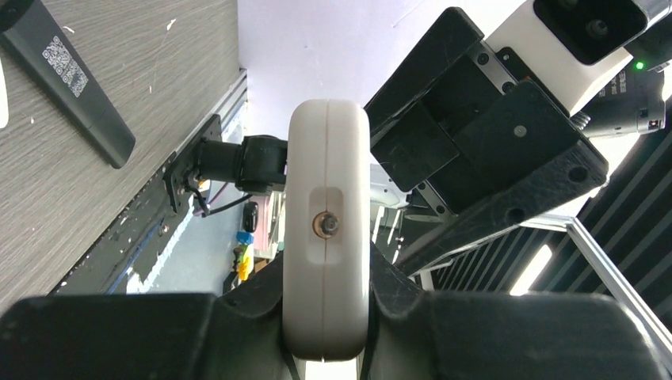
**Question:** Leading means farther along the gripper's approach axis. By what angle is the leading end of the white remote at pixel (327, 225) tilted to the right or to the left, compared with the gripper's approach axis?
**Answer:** 2 degrees right.

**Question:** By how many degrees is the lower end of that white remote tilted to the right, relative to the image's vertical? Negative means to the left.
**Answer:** -2

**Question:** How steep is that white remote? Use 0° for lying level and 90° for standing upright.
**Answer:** 5 degrees.

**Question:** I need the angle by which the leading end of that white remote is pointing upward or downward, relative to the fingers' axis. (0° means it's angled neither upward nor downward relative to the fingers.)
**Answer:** 33 degrees up.

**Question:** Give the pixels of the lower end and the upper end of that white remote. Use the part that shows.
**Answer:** (322, 360) and (332, 100)

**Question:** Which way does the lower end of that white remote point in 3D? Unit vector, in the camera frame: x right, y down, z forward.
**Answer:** [-0.04, 0.99, -0.13]

